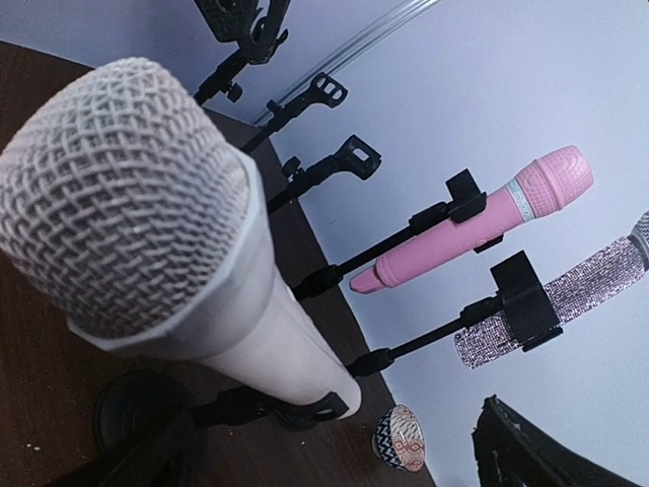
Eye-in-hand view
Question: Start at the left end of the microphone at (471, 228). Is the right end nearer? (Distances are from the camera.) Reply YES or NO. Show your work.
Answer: Ends: right (587, 160); left (352, 291)
Axis, left to right (right, down, forward): [0.73, -0.46, -0.51]
Result: YES

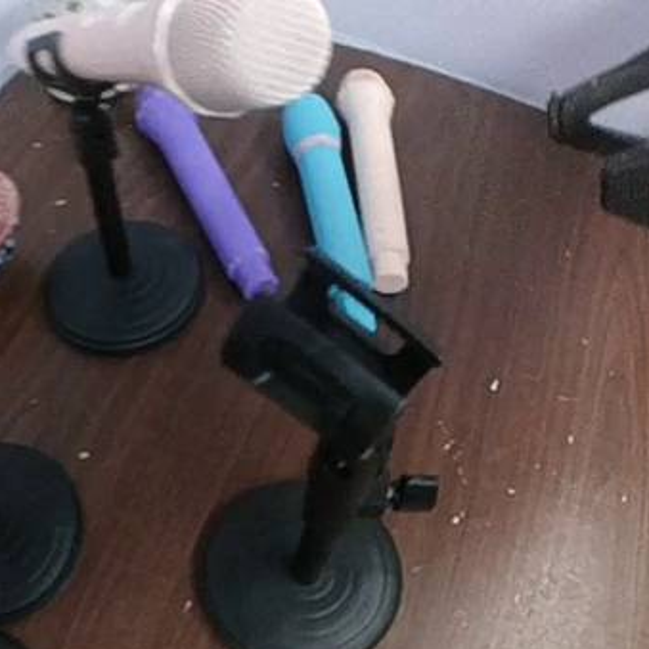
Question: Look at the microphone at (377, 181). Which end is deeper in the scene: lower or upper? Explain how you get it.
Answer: Ends: upper (358, 69); lower (394, 293)
Axis, lower to upper (right, down, forward): [-0.05, -0.85, 0.52]
Result: Upper

